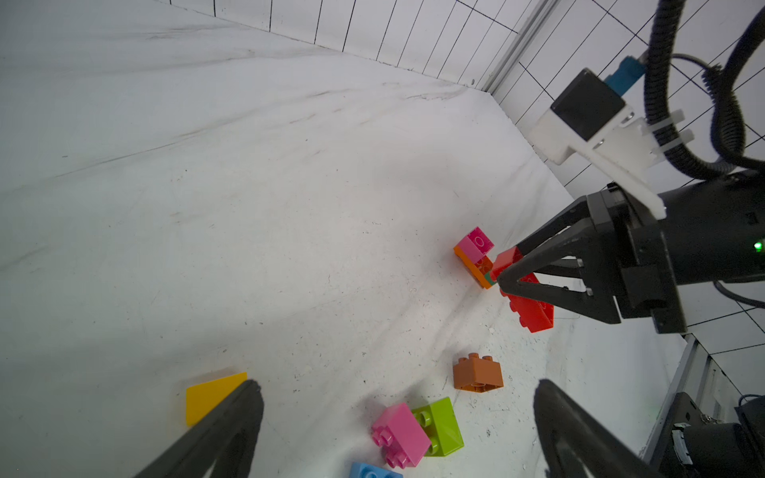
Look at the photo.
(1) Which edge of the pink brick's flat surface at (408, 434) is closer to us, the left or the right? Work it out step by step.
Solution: Normal (right, down, forward): (0.40, -0.55, -0.73)
Result: left
